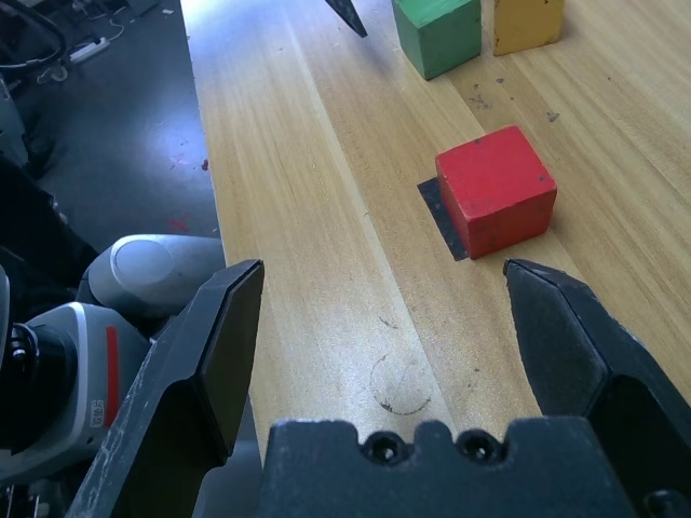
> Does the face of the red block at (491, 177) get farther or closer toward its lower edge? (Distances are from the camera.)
closer
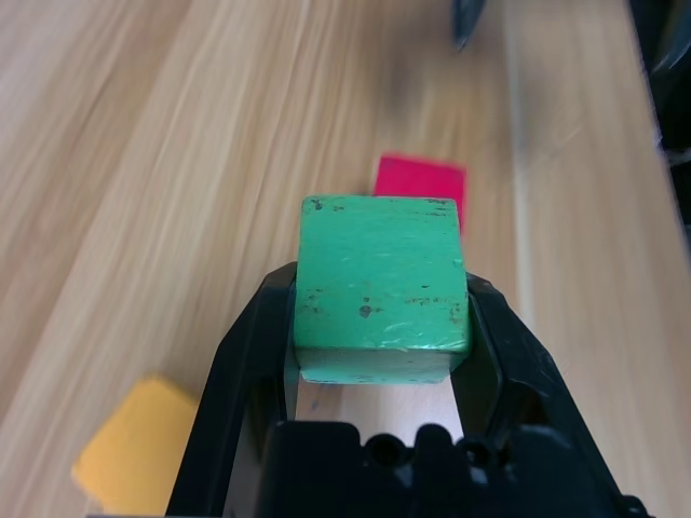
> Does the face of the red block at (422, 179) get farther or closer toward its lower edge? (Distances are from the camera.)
closer
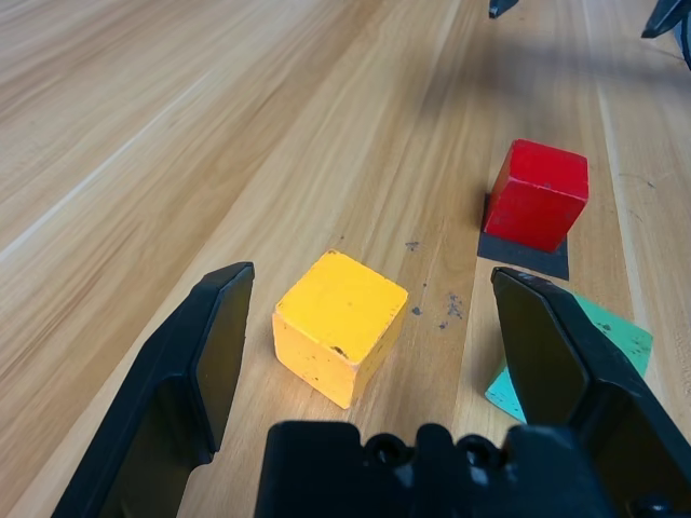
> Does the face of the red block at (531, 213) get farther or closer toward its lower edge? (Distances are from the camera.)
farther
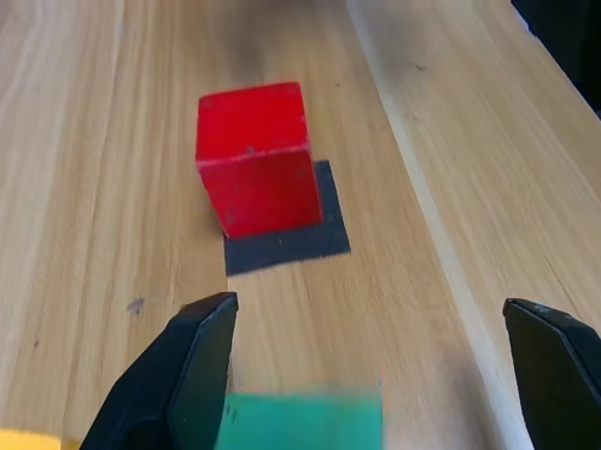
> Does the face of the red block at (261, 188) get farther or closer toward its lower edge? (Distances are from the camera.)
farther
